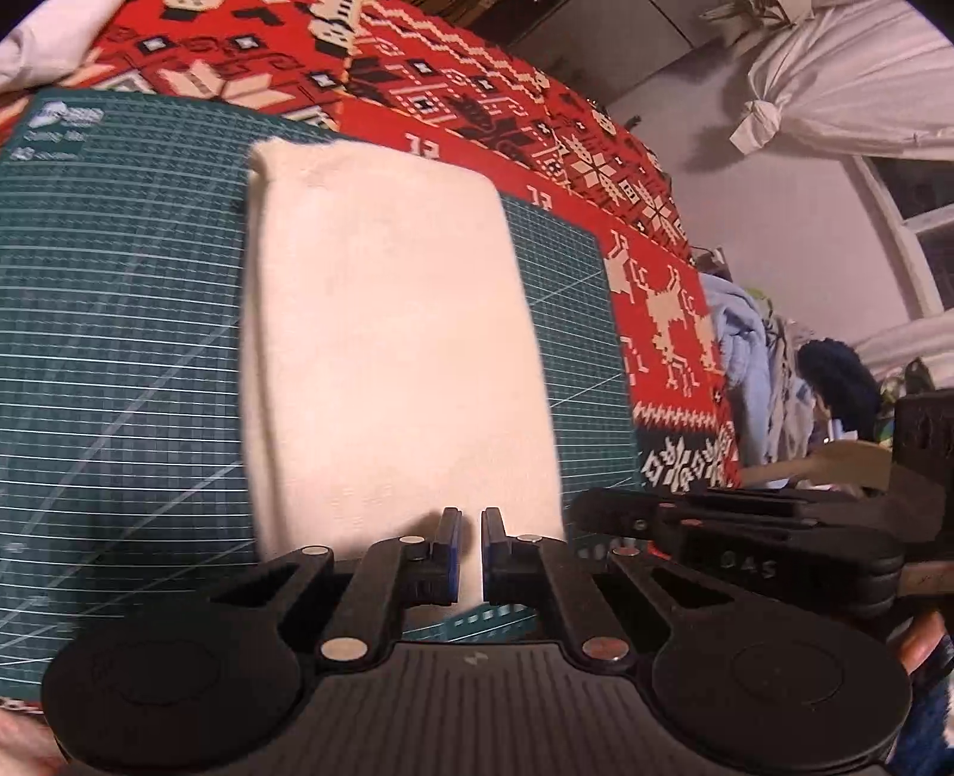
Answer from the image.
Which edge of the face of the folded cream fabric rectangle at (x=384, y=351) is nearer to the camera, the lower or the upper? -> Lower
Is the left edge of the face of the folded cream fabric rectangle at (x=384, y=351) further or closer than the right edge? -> Closer
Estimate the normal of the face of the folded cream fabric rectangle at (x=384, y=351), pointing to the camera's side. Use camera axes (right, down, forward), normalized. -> (0.62, -0.21, -0.76)
